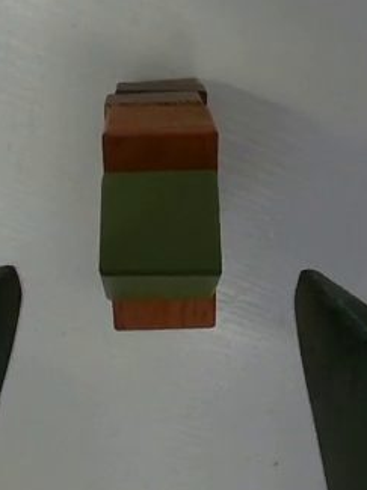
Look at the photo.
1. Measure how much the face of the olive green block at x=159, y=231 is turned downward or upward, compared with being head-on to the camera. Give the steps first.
Normal (right, down, forward): [0.04, -0.24, -0.97]
Result: 15 deg up
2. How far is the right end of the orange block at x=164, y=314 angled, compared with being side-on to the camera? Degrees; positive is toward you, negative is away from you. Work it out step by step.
Ends: right x=215, y=313; left x=112, y=315
Axis, left to right (right, down, forward): [0.99, -0.01, 0.11]
Result: -5
